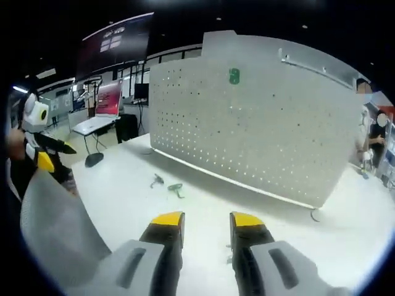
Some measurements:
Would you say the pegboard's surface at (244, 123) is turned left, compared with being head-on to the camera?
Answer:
Yes
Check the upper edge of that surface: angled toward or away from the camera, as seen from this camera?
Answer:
Toward
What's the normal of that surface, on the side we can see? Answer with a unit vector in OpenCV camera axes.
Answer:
[-0.54, 0.33, -0.77]
